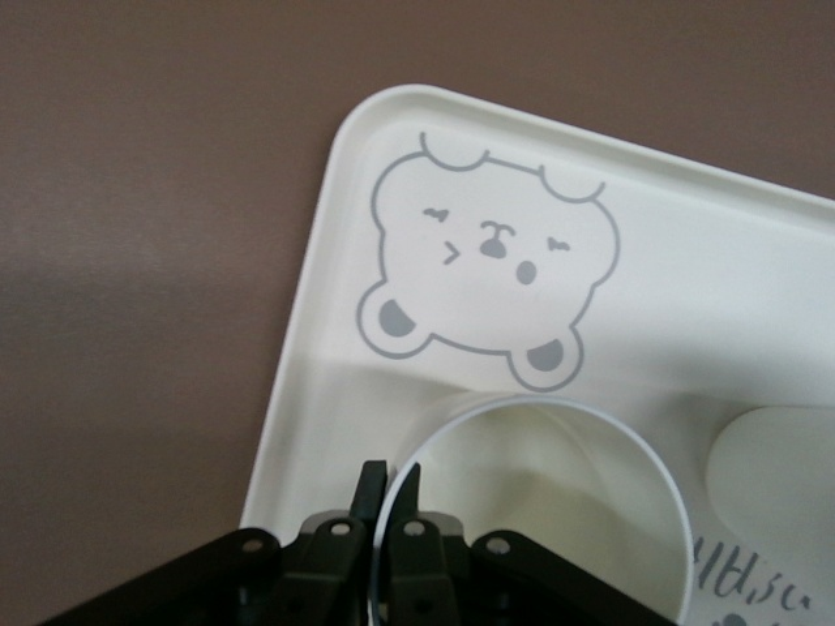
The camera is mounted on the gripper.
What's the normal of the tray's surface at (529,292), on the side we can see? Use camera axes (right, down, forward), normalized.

[0.08, 0.00, -1.00]

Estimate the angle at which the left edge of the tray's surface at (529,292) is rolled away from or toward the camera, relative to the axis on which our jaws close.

Toward the camera by 5 degrees.

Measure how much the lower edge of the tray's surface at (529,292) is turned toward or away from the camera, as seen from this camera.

Toward the camera by 2 degrees.

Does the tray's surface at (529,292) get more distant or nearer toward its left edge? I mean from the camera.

Nearer.

